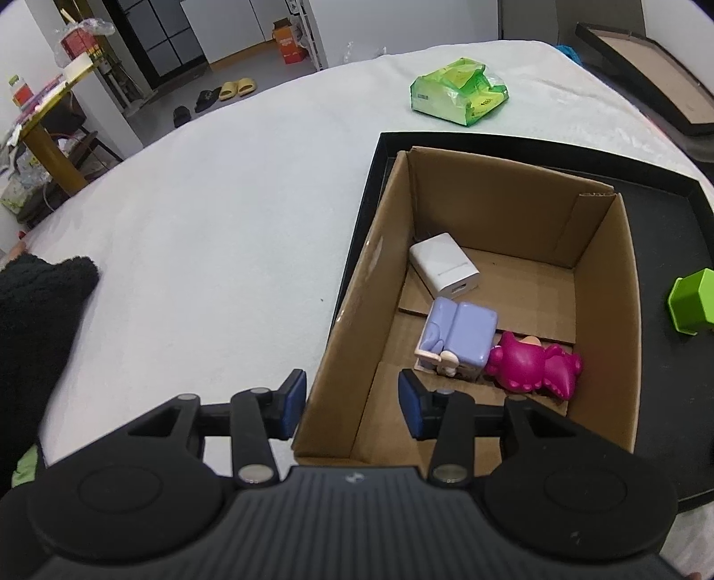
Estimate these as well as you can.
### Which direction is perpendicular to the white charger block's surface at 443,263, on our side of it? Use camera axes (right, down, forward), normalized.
[-0.19, -0.56, -0.81]

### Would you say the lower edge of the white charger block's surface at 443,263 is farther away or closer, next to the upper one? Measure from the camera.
Closer

